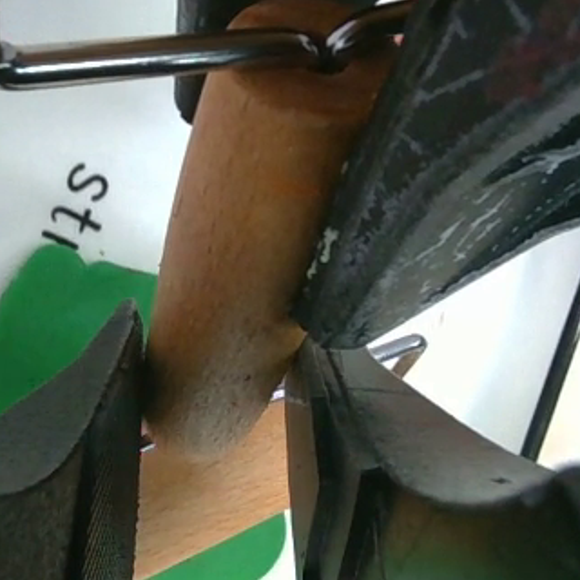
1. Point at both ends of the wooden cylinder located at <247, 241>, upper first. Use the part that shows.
<301, 28> and <191, 458>
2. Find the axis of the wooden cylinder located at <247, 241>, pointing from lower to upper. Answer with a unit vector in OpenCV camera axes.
[0.21, -0.60, -0.77]
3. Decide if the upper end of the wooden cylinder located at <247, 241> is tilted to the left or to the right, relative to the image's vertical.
to the right
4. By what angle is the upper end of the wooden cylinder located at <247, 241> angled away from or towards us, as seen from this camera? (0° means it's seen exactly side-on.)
towards us by 53°
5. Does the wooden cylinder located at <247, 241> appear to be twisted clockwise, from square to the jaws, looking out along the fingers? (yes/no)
yes
